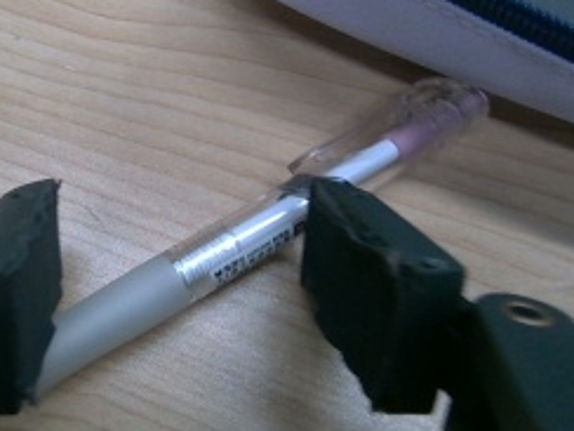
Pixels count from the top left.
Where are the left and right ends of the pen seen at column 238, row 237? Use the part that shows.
column 26, row 376 and column 474, row 82
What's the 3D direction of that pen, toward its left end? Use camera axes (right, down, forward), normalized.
x=-0.70, y=0.48, z=-0.53
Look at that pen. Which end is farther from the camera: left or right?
The right end.
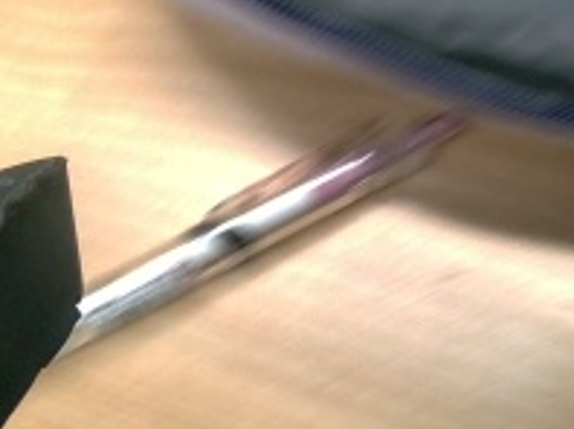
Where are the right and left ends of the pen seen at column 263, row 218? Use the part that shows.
column 458, row 108 and column 47, row 340
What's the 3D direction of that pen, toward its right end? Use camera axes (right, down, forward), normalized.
x=0.87, y=-0.49, z=0.11
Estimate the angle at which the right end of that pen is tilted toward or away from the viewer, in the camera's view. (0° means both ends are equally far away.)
5 deg away from the viewer.
